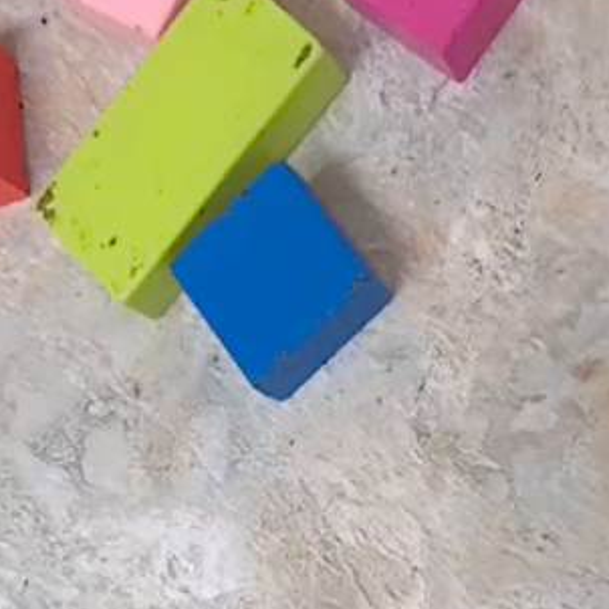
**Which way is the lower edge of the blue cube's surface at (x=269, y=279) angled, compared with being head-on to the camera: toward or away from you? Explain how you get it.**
Normal (right, down, forward): x=-0.26, y=-0.21, z=-0.94
Result: Toward

